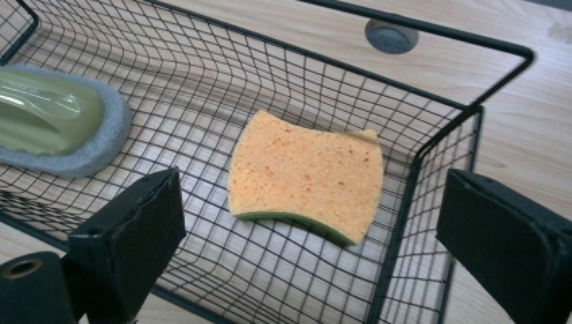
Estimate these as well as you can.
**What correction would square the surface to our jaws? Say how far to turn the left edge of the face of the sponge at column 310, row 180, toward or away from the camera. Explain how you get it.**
Normal (right, down, forward): (-0.03, -0.35, -0.94)
Line between the fingertips: (1.00, 0.01, 0.01)
Result: turn it toward the camera by 3°

